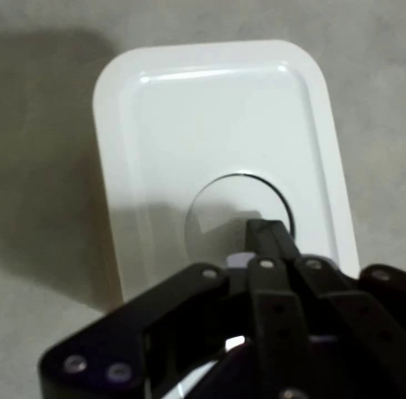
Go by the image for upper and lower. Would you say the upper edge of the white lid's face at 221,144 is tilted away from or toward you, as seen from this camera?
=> away
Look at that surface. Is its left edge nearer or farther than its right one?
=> nearer
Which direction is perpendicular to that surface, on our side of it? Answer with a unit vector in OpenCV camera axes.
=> (0.26, -0.09, -0.96)
